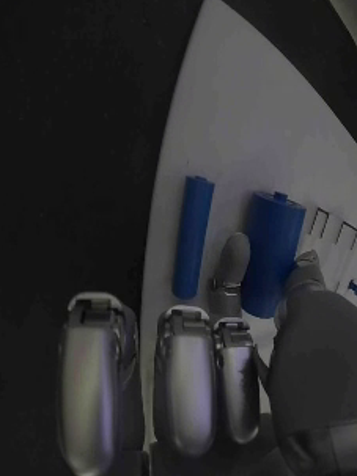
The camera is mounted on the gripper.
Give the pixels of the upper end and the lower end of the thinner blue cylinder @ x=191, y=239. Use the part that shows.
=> x=201, y=177 and x=182, y=301
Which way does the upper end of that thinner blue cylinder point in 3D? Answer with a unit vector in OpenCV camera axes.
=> (0.16, -0.95, -0.26)
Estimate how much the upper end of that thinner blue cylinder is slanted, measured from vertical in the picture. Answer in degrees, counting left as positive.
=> -9
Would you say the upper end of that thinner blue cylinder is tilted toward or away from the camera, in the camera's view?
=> toward the camera
